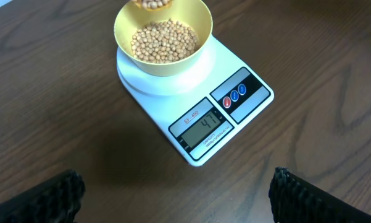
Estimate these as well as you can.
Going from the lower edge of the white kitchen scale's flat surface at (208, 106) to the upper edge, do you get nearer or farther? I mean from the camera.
farther
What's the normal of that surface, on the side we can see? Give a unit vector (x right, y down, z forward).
[0.06, -0.31, -0.95]
